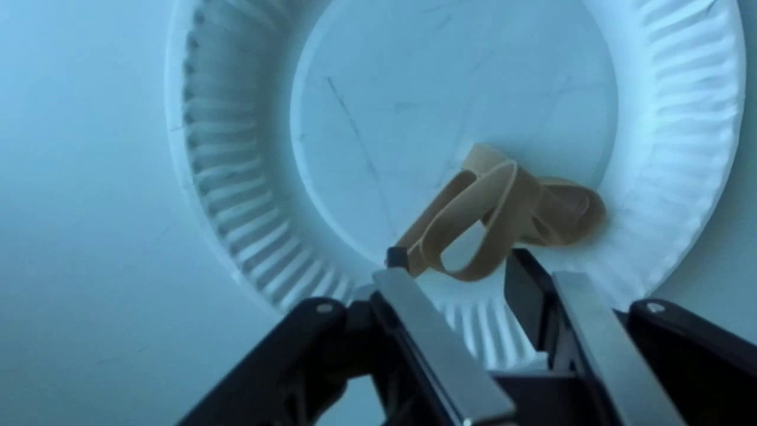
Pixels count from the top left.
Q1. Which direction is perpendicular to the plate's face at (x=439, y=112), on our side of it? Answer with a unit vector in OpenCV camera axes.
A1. [0.02, 0.26, -0.96]

